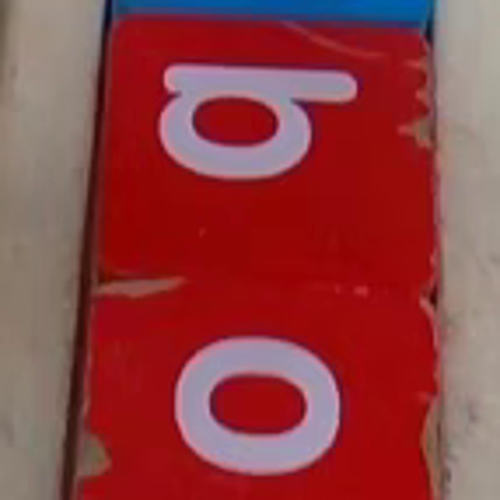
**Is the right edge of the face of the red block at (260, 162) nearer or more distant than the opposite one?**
more distant

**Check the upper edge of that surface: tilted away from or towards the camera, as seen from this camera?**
away

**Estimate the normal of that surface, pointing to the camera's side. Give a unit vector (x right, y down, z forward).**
(0.10, -0.66, -0.74)

